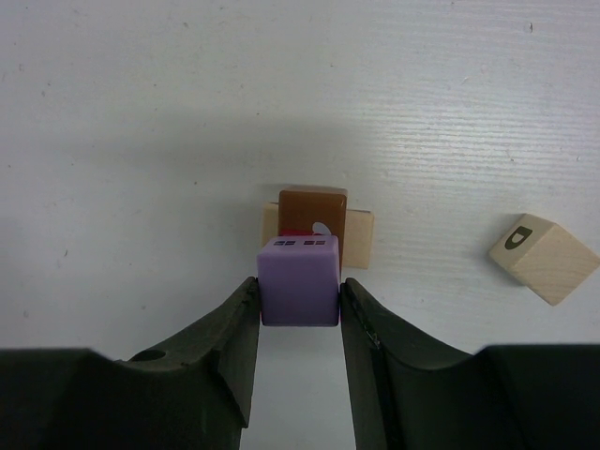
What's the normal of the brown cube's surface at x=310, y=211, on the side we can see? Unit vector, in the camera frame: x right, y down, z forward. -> (-0.11, 0.12, -0.99)
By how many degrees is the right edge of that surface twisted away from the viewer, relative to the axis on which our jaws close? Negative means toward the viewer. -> -6
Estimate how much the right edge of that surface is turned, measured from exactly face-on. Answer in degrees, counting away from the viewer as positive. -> -5
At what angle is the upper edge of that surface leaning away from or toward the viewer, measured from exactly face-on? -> 5° toward the viewer.
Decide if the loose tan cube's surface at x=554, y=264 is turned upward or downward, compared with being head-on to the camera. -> Downward.
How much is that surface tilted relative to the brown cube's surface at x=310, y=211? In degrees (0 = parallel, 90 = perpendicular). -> 4°.
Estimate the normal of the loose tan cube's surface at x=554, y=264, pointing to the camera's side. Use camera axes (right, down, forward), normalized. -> (-0.13, 0.18, -0.97)
